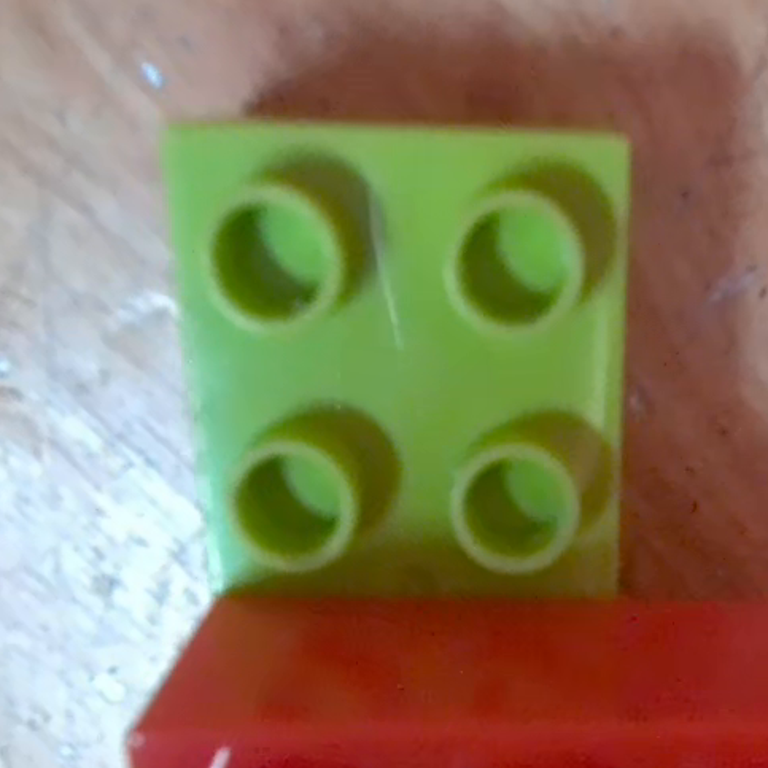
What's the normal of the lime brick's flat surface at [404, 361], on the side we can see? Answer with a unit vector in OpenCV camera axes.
[-0.15, 0.23, -0.96]
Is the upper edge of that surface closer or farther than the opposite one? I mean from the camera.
closer
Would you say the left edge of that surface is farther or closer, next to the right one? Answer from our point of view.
farther
